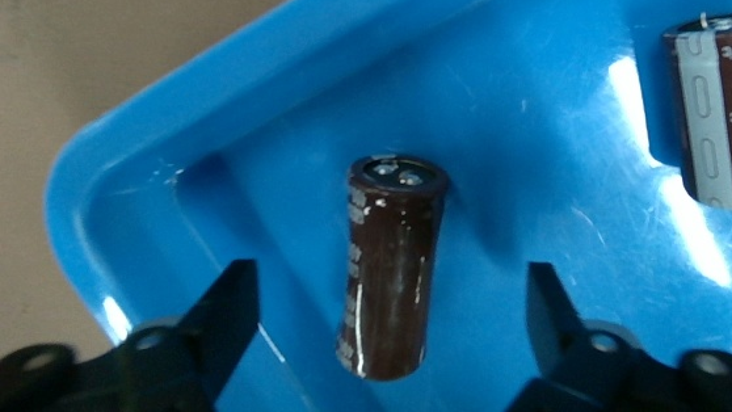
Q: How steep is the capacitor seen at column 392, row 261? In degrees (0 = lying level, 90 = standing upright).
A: 1 degree.
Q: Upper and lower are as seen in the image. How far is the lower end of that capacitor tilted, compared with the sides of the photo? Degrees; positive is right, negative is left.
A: -5
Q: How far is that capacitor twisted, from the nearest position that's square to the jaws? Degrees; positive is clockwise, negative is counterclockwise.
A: 7
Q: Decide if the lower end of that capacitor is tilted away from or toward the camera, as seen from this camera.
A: Away.
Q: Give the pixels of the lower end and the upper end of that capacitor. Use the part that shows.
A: column 382, row 381 and column 402, row 155
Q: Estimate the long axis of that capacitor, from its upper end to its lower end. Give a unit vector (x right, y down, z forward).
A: x=-0.06, y=0.90, z=0.44
